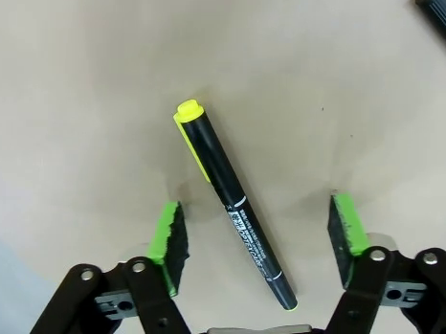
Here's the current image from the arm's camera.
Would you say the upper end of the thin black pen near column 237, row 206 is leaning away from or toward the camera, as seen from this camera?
Toward

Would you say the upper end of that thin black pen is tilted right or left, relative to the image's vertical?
Left

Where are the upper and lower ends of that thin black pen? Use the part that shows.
column 186, row 101 and column 292, row 309

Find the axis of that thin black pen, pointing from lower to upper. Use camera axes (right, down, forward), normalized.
x=-0.39, y=-0.81, z=-0.44

